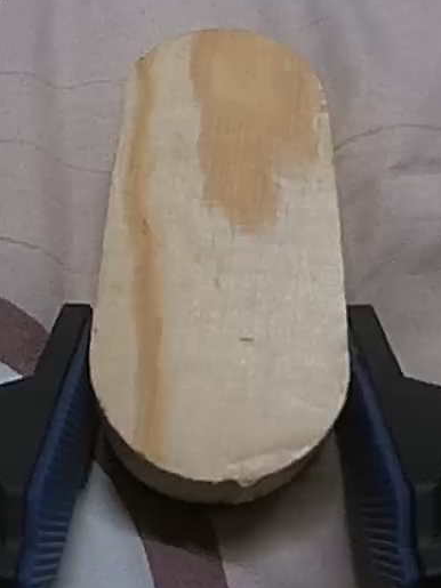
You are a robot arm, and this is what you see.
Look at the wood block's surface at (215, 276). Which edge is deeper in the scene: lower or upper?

the upper edge

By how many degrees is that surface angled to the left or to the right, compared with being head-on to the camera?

to the right by 2°

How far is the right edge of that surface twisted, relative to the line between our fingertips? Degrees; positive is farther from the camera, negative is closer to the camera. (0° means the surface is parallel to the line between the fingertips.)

1

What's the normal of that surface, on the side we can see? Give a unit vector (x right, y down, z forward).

x=0.04, y=-0.45, z=-0.89

